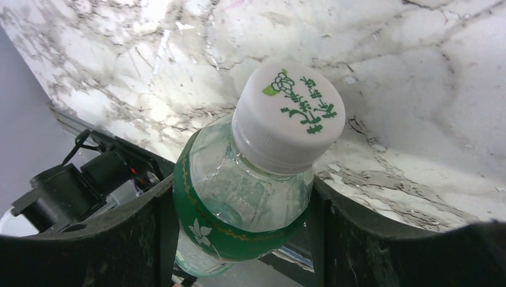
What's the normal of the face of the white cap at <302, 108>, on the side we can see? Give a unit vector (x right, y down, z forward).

(0.18, -0.45, -0.87)

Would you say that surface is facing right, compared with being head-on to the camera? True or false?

True.

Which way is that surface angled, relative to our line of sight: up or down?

Up.

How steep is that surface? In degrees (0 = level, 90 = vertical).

79°.

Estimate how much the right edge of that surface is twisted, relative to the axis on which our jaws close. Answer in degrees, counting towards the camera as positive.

-11

